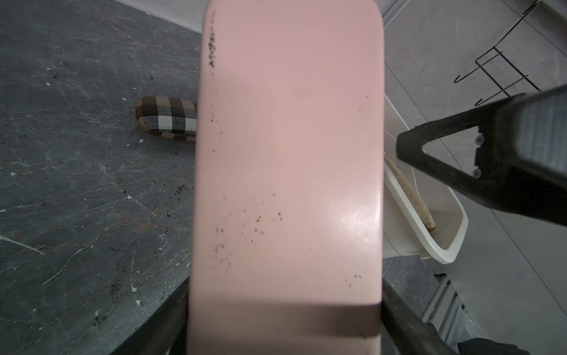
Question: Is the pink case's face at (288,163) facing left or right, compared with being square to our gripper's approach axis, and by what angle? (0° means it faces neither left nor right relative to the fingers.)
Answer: 3 degrees right

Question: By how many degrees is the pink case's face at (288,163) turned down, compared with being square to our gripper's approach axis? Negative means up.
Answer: -27

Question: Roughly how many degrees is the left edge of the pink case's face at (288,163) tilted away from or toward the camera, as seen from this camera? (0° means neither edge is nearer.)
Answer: 4 degrees toward the camera

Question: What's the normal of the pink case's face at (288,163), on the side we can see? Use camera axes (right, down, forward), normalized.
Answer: (0.05, 0.03, -1.00)

